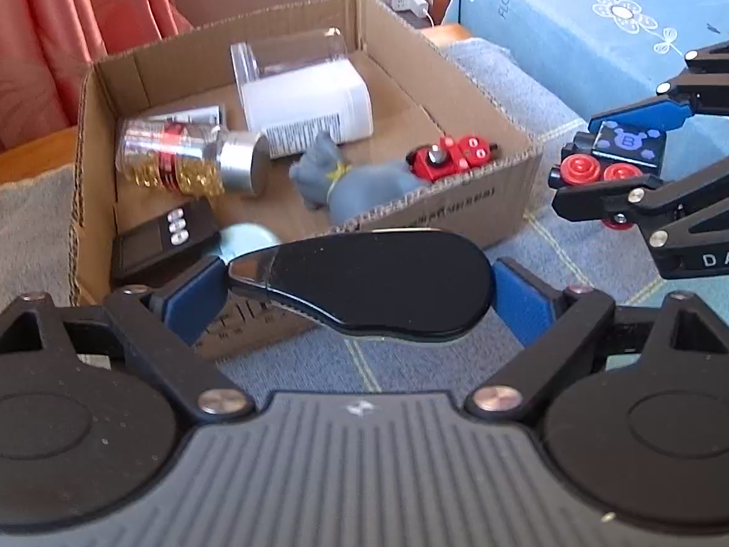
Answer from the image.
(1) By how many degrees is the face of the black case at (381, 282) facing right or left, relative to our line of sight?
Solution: 1° left
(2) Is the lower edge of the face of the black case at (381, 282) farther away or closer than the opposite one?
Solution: Closer
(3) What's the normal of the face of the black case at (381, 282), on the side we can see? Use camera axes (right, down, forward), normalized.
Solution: [-0.04, -0.55, -0.83]
